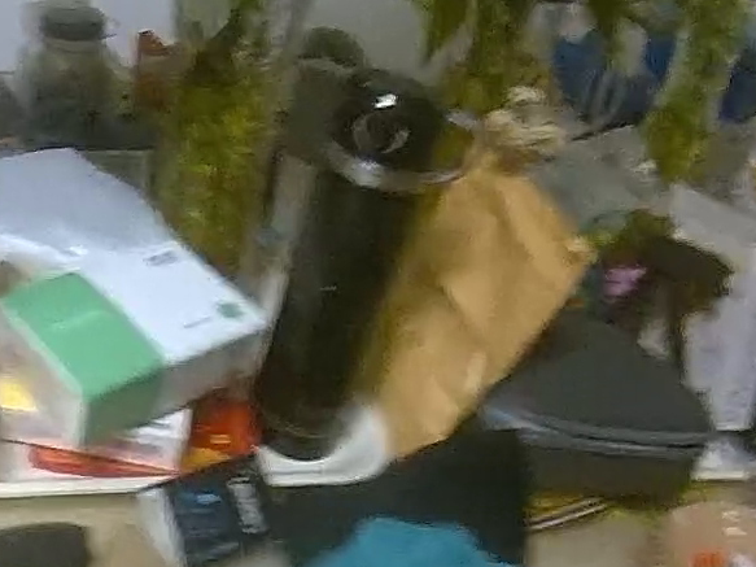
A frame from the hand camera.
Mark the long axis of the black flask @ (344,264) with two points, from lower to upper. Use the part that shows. (280,452) and (398,75)
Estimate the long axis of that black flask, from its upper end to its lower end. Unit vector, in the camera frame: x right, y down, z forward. (-0.32, 0.84, 0.43)
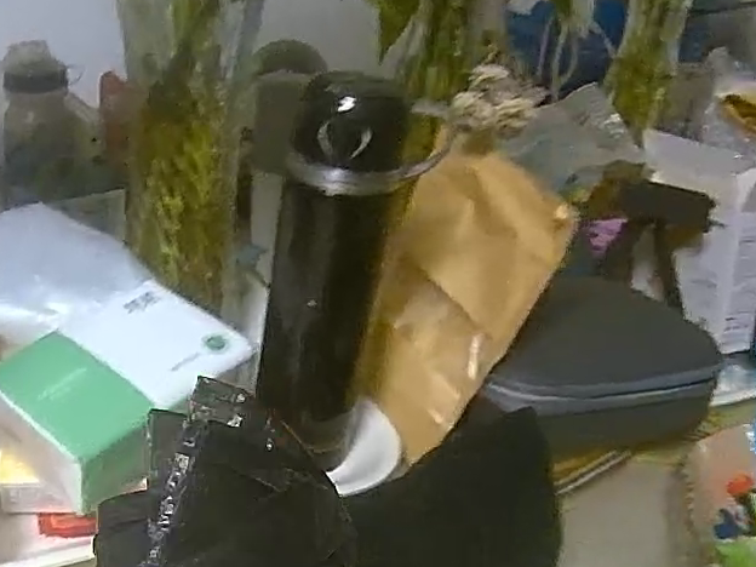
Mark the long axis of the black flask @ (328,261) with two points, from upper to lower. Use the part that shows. (369,75) and (284,448)
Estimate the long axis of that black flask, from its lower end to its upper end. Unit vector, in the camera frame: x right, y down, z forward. (0.24, -0.88, -0.42)
